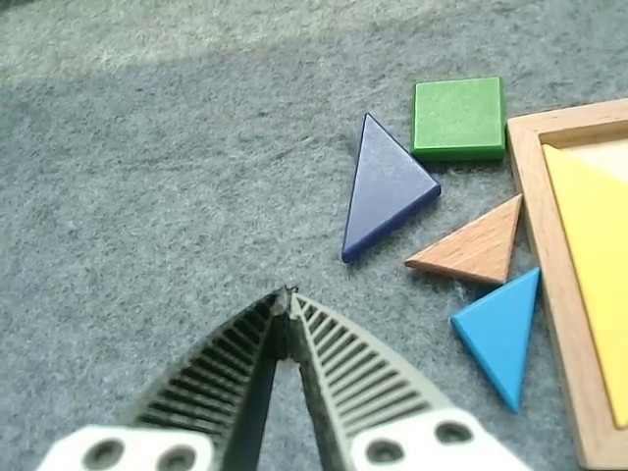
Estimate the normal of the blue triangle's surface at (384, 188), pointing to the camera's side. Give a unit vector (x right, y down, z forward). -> [-0.25, -0.36, -0.90]
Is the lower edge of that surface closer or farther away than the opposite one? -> closer
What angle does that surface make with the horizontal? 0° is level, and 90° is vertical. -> 0 degrees
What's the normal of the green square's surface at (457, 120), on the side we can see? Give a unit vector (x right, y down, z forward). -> [-0.26, -0.36, -0.89]
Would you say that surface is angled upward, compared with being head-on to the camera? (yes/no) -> yes
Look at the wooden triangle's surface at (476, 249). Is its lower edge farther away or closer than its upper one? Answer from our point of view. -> closer
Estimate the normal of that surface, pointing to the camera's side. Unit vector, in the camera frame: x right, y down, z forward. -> [-0.25, -0.36, -0.90]
